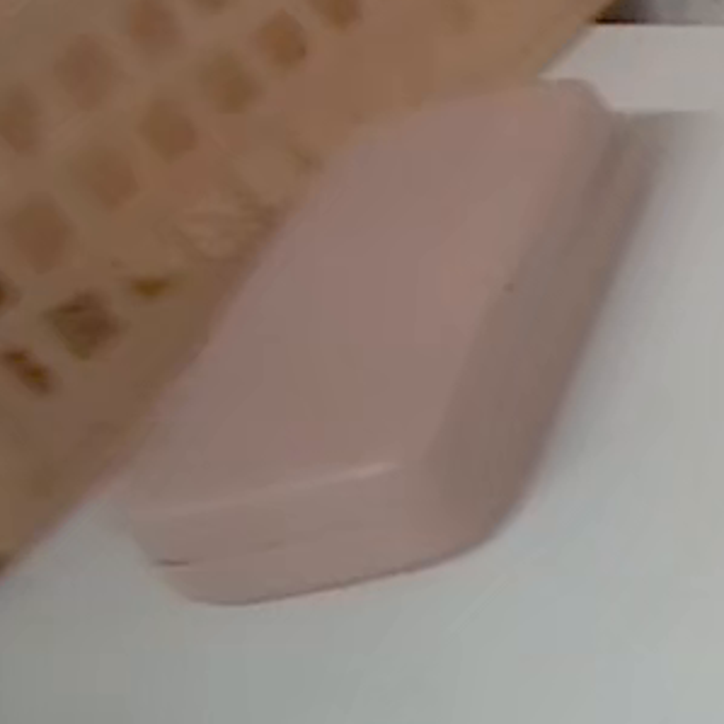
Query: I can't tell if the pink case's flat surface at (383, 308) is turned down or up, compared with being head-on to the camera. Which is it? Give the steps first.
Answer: Normal (right, down, forward): (-0.48, -0.74, -0.47)
Result: Up
